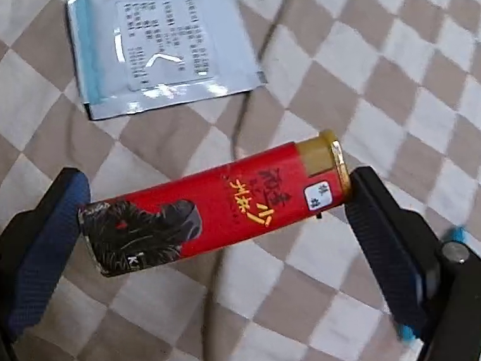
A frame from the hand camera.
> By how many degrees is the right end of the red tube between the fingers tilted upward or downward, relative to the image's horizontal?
up by 18 degrees
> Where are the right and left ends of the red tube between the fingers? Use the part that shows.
(347, 163) and (86, 245)
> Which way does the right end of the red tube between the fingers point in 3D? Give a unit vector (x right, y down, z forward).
(0.94, -0.32, -0.06)
